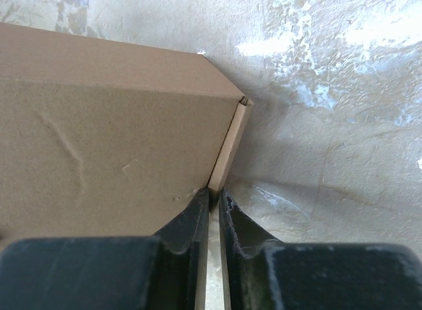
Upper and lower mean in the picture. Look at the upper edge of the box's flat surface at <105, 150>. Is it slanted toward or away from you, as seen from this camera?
toward
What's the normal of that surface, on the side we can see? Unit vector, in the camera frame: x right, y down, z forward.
(0.32, 0.59, -0.74)
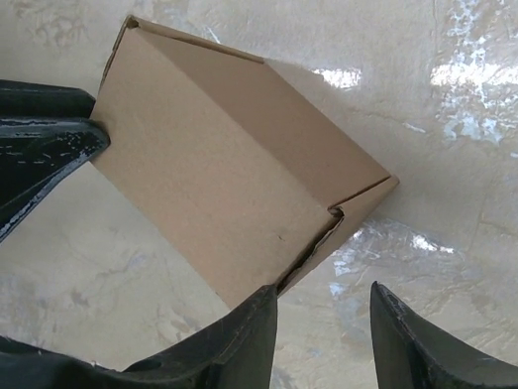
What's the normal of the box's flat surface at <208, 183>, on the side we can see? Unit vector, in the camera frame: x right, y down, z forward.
(-0.51, 0.10, -0.86)
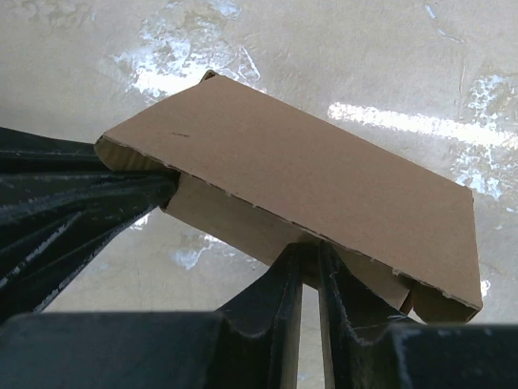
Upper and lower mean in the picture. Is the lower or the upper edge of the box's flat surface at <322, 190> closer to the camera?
lower
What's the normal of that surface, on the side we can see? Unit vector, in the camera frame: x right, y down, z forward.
(0.21, -0.74, -0.64)
